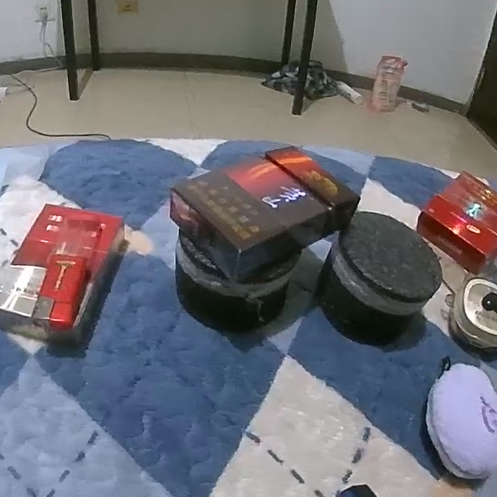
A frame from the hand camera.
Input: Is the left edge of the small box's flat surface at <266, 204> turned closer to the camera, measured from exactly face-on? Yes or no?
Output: yes
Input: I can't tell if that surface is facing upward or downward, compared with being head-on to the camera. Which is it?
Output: up
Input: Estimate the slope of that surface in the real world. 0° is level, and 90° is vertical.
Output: 4°
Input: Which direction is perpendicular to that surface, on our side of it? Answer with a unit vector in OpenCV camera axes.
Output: x=0.18, y=-0.67, z=-0.72
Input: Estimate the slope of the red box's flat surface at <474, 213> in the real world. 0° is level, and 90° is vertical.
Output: 6°
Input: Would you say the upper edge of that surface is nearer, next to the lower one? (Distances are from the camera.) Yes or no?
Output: no
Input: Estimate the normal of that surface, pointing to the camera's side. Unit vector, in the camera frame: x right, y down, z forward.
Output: x=0.07, y=-0.69, z=-0.72
